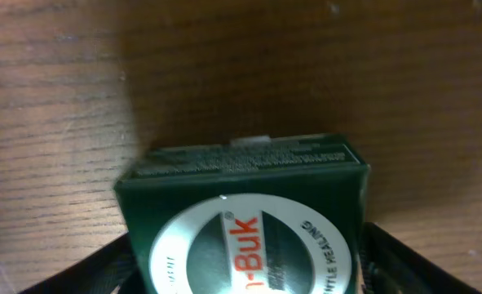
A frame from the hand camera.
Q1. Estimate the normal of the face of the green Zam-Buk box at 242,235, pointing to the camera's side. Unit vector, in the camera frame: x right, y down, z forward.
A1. (-0.06, 0.30, -0.95)

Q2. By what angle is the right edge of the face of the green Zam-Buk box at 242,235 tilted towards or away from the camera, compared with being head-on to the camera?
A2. 3 degrees towards

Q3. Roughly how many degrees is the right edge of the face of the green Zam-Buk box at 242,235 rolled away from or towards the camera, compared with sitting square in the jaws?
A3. 1 degree away

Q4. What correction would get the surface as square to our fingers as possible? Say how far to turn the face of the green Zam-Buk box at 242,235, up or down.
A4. turn it 7 degrees down

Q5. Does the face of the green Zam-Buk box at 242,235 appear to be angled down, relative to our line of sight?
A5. yes

